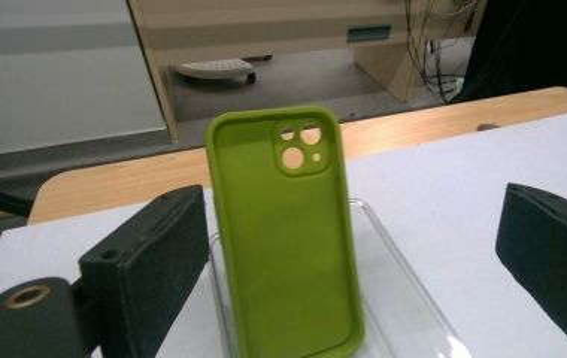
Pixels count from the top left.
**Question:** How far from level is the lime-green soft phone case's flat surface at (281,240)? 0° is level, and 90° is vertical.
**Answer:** 51 deg

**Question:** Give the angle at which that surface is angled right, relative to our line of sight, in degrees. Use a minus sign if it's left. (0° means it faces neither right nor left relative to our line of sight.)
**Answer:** 13

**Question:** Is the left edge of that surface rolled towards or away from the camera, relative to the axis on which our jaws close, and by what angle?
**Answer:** towards the camera by 19 deg

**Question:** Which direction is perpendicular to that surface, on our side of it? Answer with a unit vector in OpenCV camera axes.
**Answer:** [0.22, 0.03, -0.98]

